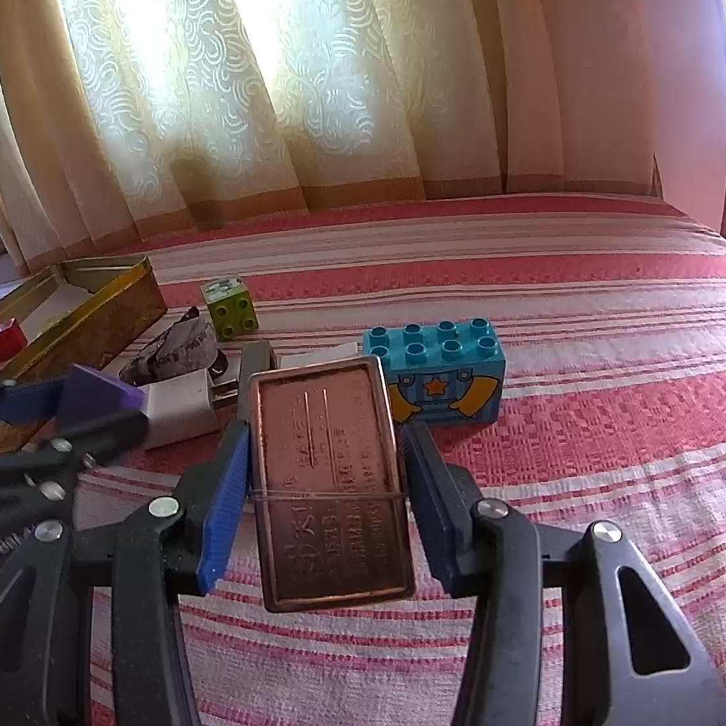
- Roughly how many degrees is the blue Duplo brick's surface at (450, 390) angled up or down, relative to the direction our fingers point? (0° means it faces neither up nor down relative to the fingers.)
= Down by 14 degrees.
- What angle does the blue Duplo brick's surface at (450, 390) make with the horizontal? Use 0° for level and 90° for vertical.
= 86 degrees.
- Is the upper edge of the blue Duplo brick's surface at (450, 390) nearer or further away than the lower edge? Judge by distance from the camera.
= Nearer.
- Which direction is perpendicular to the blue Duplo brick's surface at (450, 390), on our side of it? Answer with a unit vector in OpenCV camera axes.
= (-0.03, 0.56, -0.83)
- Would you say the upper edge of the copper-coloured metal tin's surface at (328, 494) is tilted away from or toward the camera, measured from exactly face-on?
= Away.
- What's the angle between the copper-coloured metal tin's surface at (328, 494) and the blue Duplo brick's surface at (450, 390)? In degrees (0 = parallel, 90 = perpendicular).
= 64 degrees.
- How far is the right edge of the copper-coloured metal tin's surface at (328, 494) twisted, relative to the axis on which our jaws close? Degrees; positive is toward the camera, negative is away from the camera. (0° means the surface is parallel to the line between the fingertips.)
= 8
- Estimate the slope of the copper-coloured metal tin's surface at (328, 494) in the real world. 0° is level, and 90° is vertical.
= 22 degrees.
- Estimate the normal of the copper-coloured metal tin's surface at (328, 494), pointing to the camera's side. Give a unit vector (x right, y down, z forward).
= (-0.06, -0.50, -0.87)
